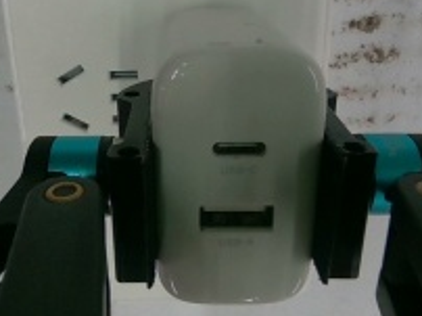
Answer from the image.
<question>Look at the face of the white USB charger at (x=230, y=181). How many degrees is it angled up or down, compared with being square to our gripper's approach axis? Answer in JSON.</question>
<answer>{"direction": "up", "degrees": 2}</answer>
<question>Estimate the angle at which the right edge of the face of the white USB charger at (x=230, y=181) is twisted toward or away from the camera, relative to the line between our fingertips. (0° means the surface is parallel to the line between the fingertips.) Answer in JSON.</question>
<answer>{"direction": "none", "degrees": 0}</answer>
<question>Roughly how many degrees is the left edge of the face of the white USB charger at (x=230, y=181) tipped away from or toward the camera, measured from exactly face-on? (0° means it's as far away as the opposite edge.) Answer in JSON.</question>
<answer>{"direction": "toward", "degrees": 7}</answer>
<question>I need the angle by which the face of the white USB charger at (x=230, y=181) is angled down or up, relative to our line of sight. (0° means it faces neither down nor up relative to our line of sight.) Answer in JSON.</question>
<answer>{"direction": "down", "degrees": 27}</answer>
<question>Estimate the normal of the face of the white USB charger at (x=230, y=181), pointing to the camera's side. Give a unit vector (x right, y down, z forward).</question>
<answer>[0.08, 0.41, -0.91]</answer>
